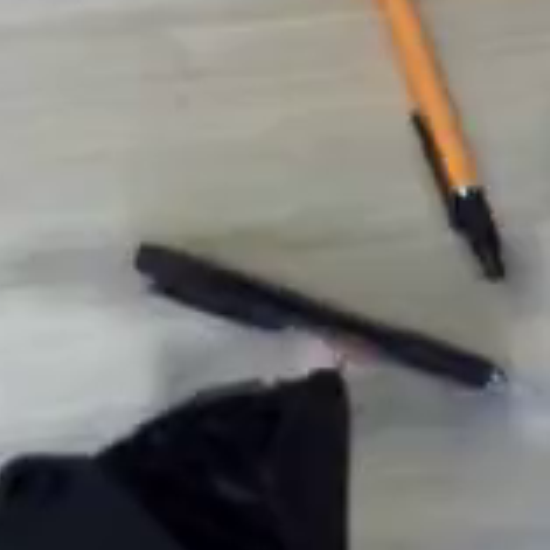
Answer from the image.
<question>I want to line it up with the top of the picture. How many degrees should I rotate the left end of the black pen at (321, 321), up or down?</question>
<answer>Turn it down by 17 degrees</answer>
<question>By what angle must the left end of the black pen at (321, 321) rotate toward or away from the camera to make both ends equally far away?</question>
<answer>Turn it away from the camera by 4 degrees</answer>
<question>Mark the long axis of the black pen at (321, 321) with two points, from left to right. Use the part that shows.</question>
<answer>(132, 264) and (508, 377)</answer>
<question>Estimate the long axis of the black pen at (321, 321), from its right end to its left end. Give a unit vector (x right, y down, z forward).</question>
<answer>(-0.96, -0.29, -0.02)</answer>
